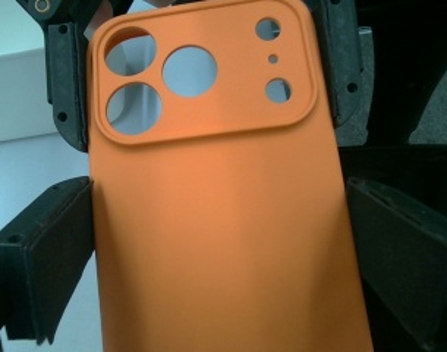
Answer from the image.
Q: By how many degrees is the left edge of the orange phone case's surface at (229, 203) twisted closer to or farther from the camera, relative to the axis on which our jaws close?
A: Farther from the camera by 6 degrees
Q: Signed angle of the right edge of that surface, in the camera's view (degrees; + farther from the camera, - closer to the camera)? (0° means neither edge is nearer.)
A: 2
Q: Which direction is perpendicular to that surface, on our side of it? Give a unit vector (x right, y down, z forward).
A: x=0.02, y=-0.11, z=-0.99
